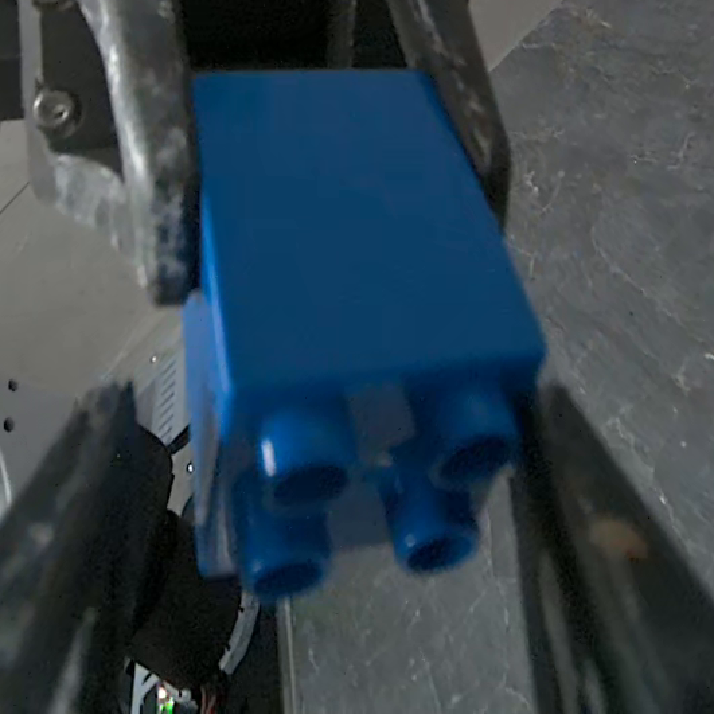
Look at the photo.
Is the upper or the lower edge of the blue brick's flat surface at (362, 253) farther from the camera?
upper
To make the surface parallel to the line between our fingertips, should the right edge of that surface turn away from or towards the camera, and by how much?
turn it 3 degrees towards the camera
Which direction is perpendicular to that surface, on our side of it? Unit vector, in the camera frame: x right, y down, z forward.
[0.06, -0.59, -0.81]
